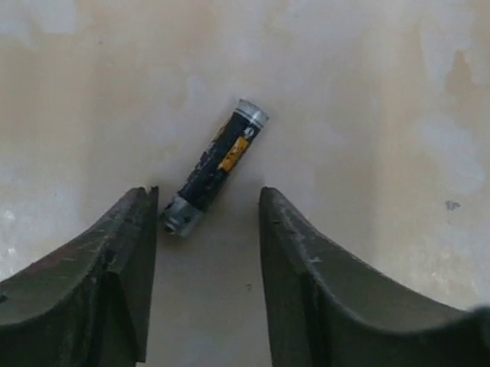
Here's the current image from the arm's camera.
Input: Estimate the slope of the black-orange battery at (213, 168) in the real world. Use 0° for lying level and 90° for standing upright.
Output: 2 degrees
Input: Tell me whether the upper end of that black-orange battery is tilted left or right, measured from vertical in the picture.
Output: right
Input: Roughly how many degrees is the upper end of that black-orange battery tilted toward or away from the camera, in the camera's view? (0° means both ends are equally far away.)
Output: toward by 1 degree
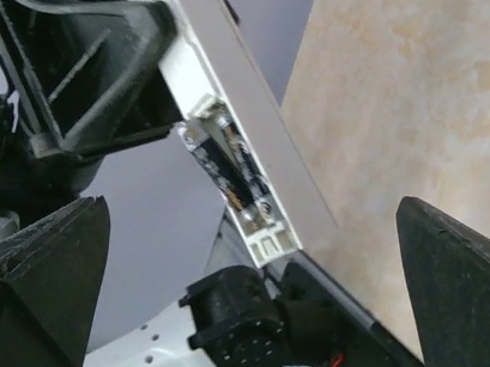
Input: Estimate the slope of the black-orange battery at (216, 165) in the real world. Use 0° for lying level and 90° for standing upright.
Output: 40 degrees
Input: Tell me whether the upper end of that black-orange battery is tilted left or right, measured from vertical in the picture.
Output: left
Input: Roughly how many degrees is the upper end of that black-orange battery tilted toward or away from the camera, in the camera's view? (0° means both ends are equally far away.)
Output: away by 4 degrees
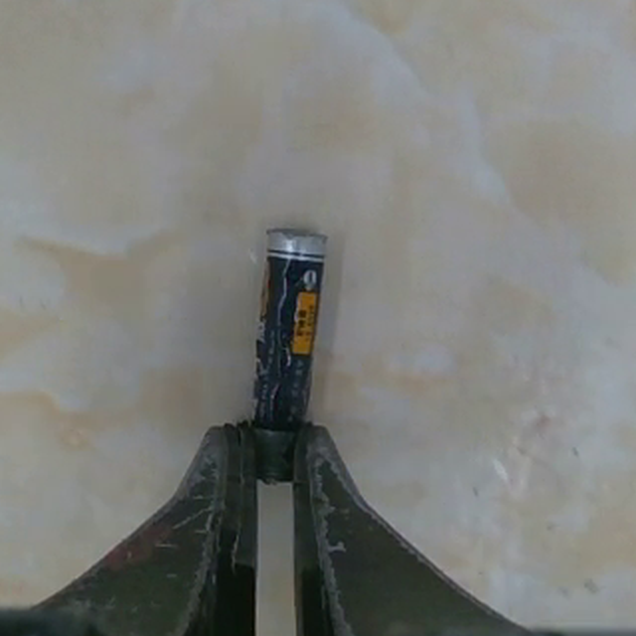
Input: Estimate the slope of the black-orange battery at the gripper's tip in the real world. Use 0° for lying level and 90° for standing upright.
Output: 4 degrees
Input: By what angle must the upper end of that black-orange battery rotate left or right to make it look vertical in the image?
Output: turn it left by 6 degrees
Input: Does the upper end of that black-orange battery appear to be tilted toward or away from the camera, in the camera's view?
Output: toward
